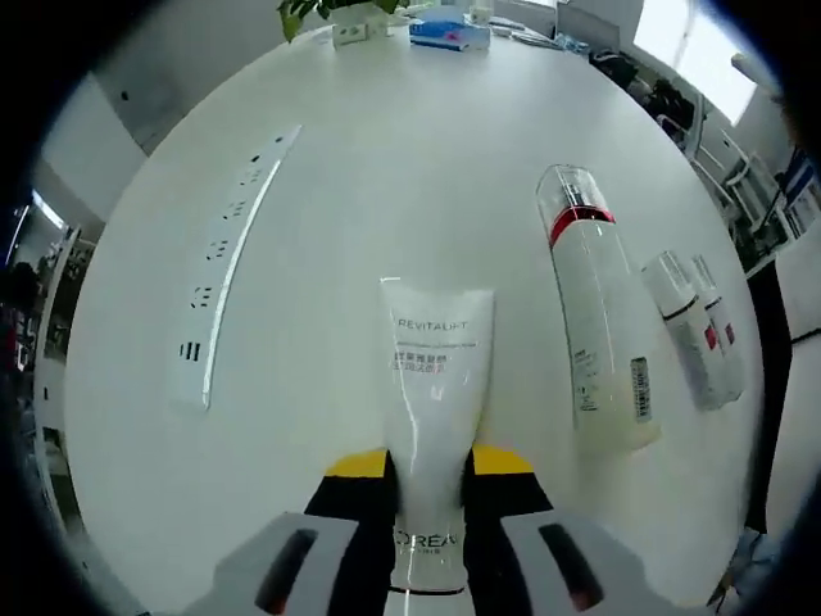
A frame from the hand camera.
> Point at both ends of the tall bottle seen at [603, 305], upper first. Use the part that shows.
[557, 165] and [614, 452]
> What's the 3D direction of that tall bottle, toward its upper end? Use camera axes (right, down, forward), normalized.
(0.03, -0.93, 0.36)
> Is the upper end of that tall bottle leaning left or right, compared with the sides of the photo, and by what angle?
left by 11°
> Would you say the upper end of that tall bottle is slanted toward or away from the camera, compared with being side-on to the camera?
away
